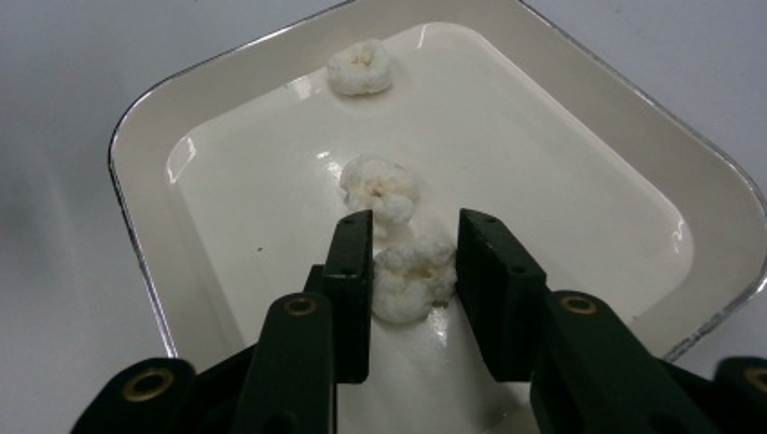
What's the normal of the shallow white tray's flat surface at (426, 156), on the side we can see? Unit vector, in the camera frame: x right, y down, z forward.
[-0.05, -0.47, -0.88]
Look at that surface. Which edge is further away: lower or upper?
The upper edge.
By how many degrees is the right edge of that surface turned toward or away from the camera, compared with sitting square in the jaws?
Toward the camera by 3 deg.
